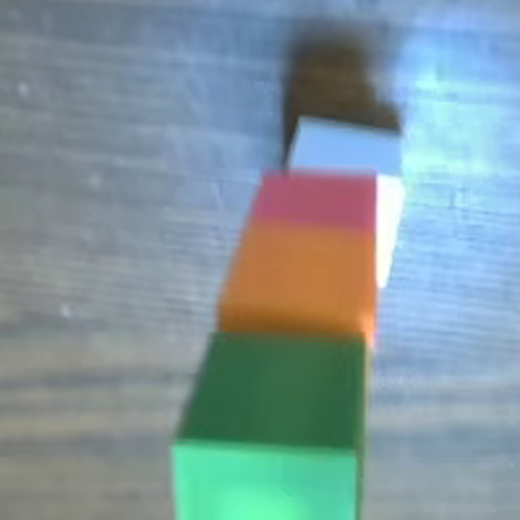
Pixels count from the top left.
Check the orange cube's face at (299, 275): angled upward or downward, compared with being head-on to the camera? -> Up
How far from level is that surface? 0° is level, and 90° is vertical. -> 87°
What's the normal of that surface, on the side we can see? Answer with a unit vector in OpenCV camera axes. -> x=-0.01, y=-0.83, z=-0.56
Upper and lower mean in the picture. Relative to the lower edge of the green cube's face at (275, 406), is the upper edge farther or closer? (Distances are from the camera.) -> Farther
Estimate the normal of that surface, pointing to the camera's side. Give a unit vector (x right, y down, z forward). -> x=-0.07, y=-0.80, z=-0.59
